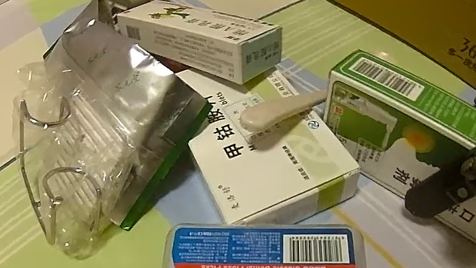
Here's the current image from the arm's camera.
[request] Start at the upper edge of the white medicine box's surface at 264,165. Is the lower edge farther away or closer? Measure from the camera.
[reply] closer
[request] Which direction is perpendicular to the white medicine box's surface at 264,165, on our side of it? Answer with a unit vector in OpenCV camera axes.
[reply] x=-0.04, y=-0.61, z=-0.79
